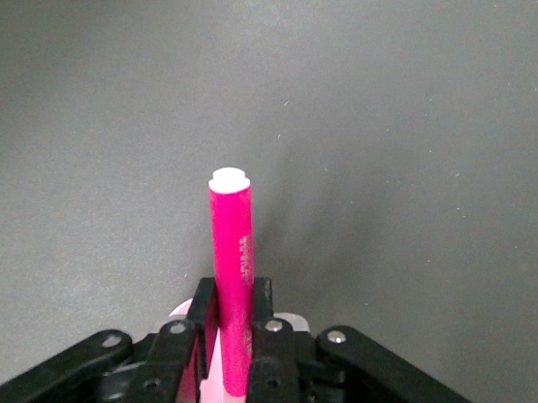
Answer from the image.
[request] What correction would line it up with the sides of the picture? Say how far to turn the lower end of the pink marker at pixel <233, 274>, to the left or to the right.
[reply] Turn it to the left by 2 deg
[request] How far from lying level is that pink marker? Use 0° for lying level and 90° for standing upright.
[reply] 27 deg
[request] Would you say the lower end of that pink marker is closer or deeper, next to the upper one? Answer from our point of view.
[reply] Deeper
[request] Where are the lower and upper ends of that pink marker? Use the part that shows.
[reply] <237, 396> and <230, 167>
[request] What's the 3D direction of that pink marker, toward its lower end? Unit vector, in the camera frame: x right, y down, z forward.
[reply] x=0.00, y=0.93, z=0.36
